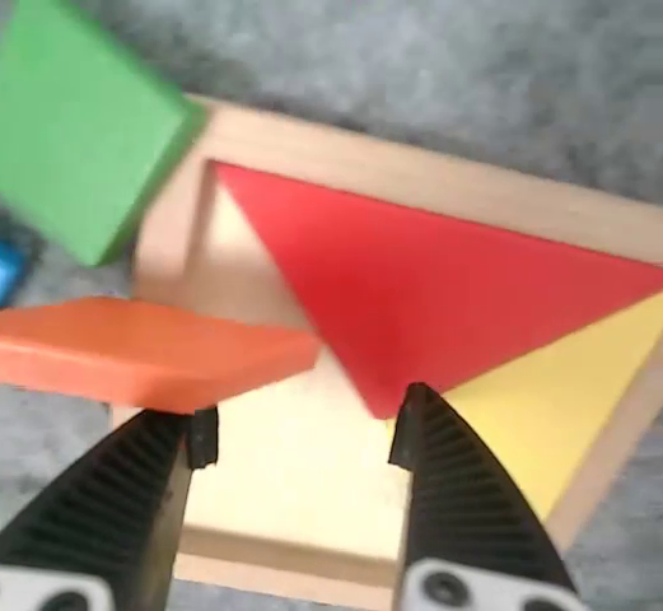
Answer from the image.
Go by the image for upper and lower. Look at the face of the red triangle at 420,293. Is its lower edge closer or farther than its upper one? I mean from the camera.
Farther
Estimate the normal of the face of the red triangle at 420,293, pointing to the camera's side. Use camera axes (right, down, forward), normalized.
(0.06, 0.43, -0.90)
